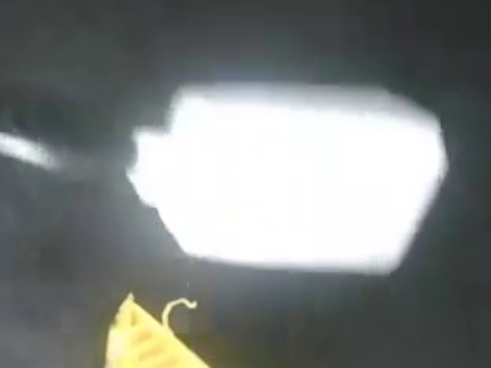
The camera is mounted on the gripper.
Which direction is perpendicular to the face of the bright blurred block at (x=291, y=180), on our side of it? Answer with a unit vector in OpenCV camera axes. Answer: x=0.38, y=0.42, z=-0.82
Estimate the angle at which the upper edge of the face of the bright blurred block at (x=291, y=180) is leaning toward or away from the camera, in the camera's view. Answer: Toward by 28°.
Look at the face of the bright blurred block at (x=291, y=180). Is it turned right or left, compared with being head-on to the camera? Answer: Right.
